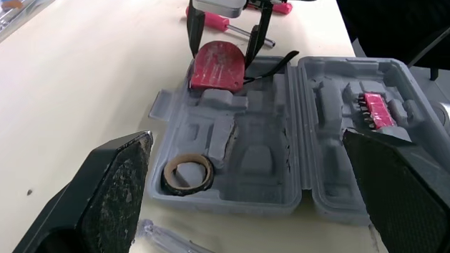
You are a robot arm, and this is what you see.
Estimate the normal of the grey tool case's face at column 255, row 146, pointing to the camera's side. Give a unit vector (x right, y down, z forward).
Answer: [-0.03, -0.70, -0.72]
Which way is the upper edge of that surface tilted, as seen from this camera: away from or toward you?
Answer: Away.
